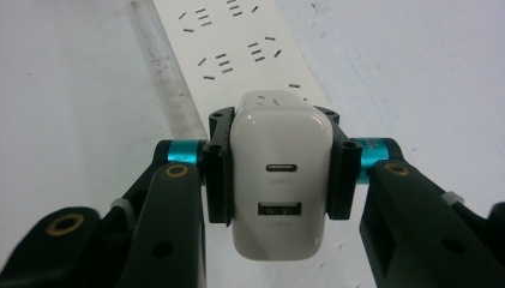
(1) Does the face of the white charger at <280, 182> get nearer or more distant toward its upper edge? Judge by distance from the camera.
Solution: nearer
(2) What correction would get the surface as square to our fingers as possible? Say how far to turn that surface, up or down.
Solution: turn it 1 degree up
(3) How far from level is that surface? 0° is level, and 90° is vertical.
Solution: 34 degrees
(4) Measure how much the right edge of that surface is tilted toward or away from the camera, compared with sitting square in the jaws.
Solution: 1 degree toward
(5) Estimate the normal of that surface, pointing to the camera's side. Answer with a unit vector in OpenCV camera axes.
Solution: [0.00, 0.32, -0.95]
